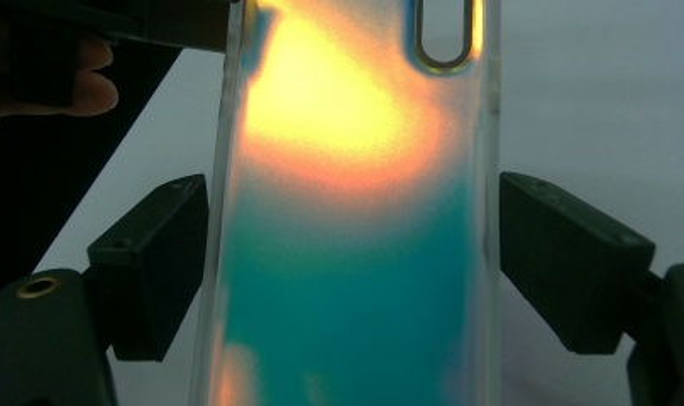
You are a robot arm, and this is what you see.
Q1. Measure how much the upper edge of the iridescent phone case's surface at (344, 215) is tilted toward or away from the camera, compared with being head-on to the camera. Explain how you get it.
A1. Normal (right, down, forward): (0.02, -0.11, -0.99)
Result: Away by 4 degrees.

